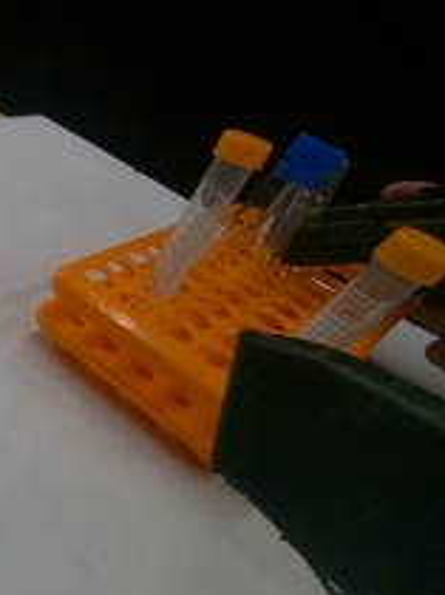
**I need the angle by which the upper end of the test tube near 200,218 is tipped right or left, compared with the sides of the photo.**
31 deg right

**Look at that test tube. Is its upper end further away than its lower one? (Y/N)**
N

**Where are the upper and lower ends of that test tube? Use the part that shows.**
250,134 and 155,294

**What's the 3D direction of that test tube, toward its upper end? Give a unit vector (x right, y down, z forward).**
[0.47, -0.83, -0.31]

